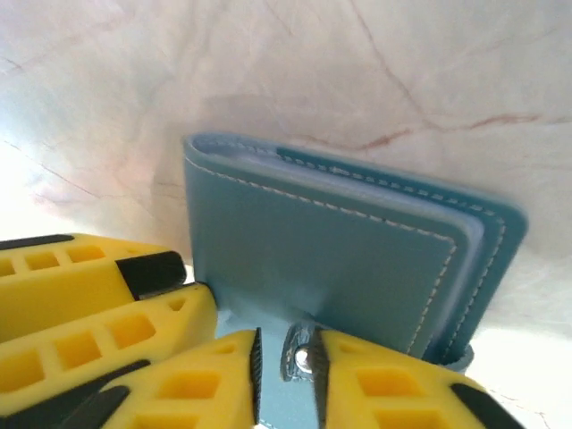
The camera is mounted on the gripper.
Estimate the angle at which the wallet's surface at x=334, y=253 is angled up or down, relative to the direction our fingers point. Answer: 5° down
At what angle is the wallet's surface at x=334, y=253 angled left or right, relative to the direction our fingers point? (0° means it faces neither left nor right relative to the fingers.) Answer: 27° left
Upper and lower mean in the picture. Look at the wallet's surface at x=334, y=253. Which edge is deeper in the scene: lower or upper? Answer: lower
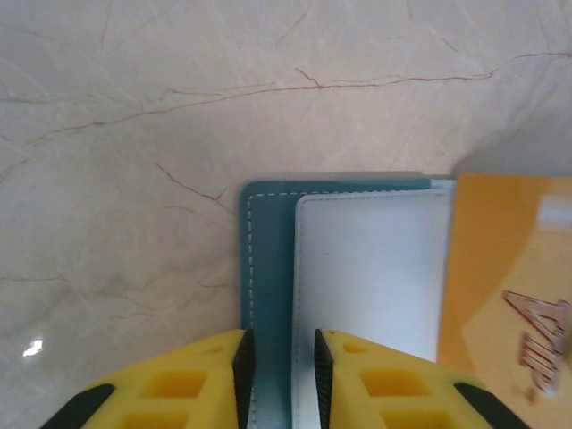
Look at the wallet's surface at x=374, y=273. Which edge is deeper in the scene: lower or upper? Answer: lower
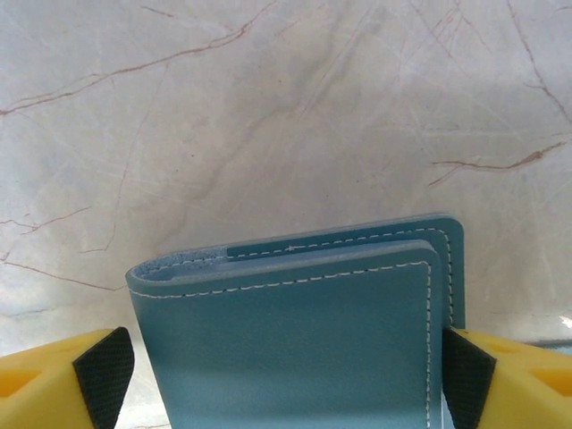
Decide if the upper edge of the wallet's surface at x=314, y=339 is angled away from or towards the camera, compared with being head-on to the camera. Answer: towards
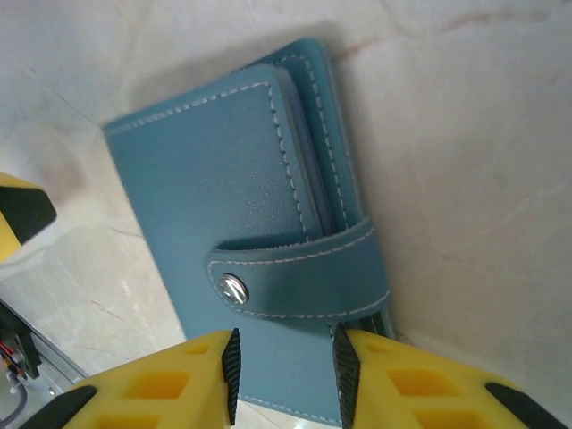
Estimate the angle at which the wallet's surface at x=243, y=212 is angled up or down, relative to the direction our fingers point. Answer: 1° up
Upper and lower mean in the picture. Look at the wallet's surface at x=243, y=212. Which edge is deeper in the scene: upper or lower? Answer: lower
